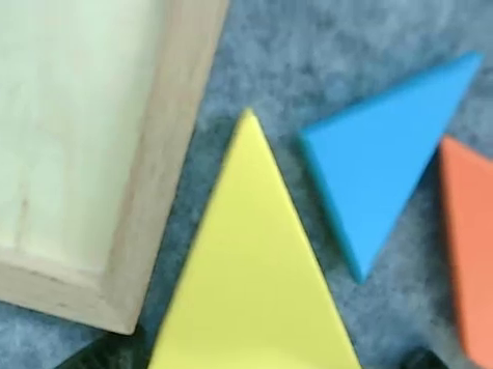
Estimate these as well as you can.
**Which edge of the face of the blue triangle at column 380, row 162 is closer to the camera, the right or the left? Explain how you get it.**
Normal (right, down, forward): (0.14, 0.29, -0.95)
Result: left

